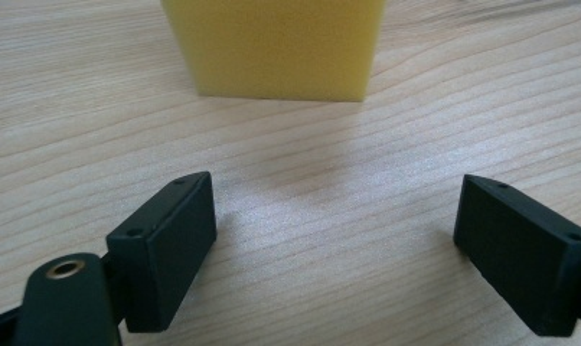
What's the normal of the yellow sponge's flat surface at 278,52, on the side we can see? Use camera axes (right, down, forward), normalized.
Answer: x=-0.07, y=0.87, z=-0.49
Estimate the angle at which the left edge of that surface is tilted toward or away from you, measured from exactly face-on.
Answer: 7 degrees away
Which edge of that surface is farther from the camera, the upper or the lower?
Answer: lower
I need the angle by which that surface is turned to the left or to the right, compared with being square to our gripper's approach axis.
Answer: 4 degrees left
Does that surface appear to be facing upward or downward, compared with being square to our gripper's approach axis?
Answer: down
